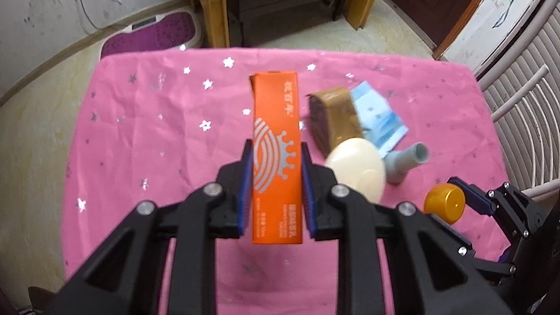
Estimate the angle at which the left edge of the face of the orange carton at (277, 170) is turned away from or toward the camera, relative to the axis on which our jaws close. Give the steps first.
Normal (right, down, forward): [0.01, -0.16, -0.99]
Line between the fingertips: [1.00, 0.00, 0.03]
Result: Away from the camera by 2 degrees
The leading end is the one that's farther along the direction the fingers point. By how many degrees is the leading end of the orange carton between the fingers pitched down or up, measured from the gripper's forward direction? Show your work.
Ends: upper (274, 71); lower (278, 244)
Axis, lower to upper (right, down, forward): [-0.02, -0.99, 0.16]
Fingers: [-0.03, -0.51, 0.86]
Result: Up by 50 degrees
